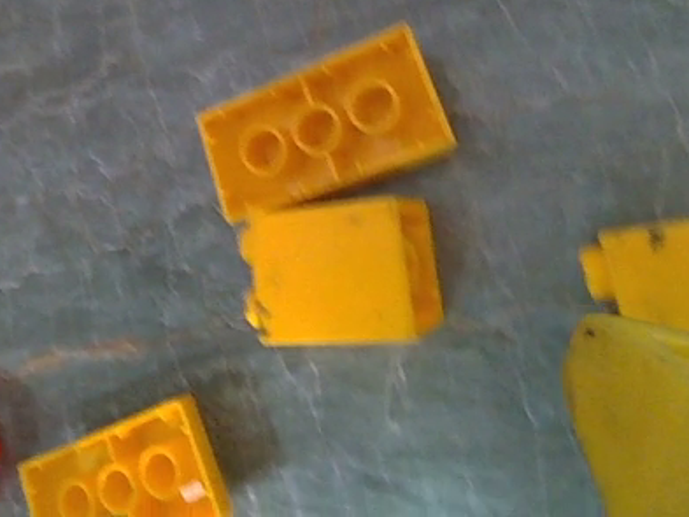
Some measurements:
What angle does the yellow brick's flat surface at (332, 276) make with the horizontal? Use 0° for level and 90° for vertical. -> 1°.
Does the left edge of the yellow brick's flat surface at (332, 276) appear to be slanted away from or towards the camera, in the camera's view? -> Away.
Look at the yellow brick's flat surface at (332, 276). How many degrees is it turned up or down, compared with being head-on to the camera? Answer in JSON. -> {"direction": "down", "degrees": 7}
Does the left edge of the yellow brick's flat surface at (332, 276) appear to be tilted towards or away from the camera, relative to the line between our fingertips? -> Away.
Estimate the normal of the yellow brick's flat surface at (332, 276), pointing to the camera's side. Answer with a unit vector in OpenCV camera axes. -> [-0.31, 0.09, -0.95]
